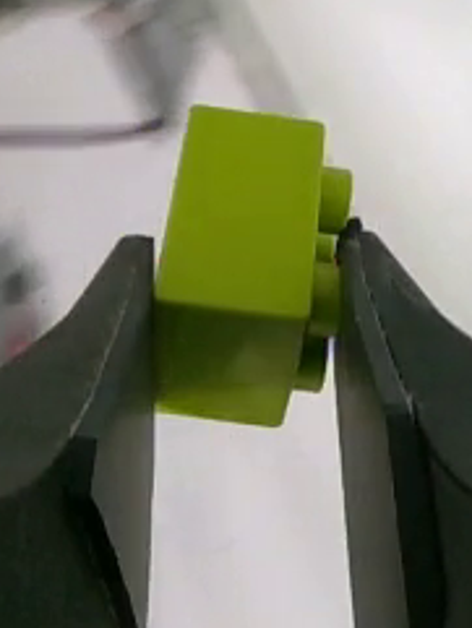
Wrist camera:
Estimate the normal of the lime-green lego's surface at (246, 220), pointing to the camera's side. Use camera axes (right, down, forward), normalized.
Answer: x=0.00, y=-0.50, z=-0.86
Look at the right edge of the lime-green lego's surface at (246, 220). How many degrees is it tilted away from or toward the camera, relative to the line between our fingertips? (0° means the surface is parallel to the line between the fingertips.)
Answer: away from the camera by 1 degree
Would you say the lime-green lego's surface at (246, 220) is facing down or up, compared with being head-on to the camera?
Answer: up
